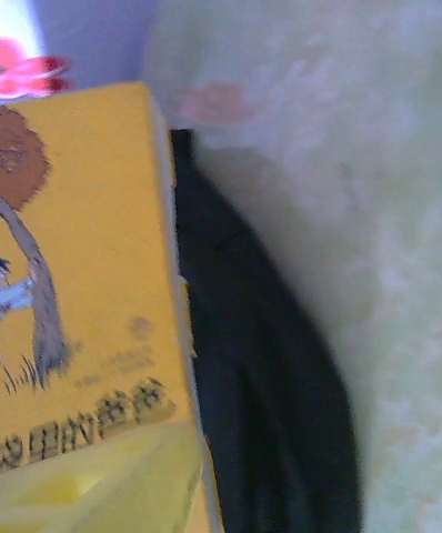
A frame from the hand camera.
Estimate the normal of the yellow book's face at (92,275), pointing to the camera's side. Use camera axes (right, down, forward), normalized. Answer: (-0.31, -0.07, -0.95)
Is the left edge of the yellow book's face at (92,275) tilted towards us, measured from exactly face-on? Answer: no
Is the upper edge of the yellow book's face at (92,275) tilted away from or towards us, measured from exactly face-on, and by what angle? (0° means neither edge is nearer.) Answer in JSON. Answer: {"direction": "away", "degrees": 3}
